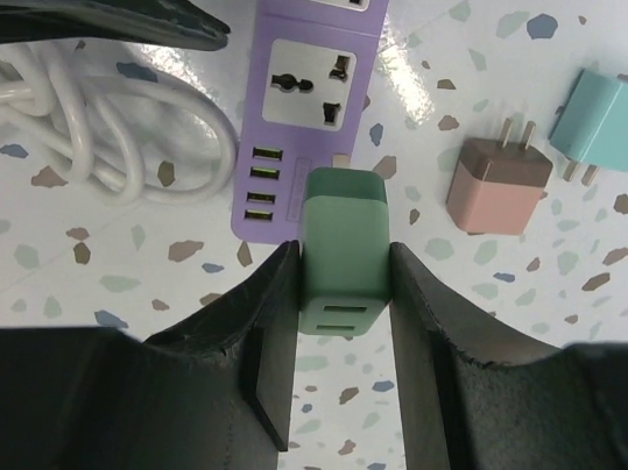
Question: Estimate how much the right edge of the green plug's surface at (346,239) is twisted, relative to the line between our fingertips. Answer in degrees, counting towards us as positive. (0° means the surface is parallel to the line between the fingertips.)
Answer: -10

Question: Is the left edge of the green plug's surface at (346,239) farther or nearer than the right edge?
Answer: nearer

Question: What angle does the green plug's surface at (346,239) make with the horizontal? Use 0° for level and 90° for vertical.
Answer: 60°

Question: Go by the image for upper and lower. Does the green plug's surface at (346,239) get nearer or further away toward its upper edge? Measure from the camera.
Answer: further away

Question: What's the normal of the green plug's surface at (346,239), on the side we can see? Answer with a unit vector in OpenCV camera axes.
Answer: (0.10, -0.45, -0.89)

